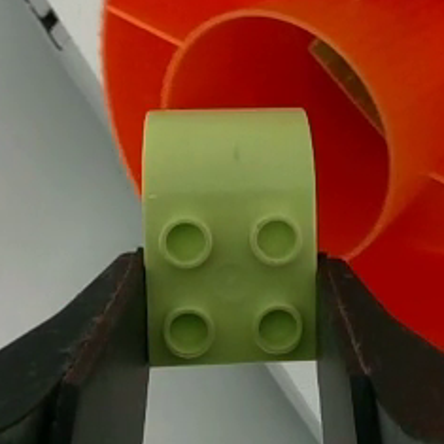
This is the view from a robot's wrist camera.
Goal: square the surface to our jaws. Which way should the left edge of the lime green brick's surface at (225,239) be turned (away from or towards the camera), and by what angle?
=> Turn it 4 degrees away from the camera.
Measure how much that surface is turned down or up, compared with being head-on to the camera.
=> 4 degrees down.
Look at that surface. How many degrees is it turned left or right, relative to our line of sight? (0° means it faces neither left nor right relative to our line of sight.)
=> 1 degree right.
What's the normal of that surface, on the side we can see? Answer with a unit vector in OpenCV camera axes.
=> [0.01, 0.05, -1.00]
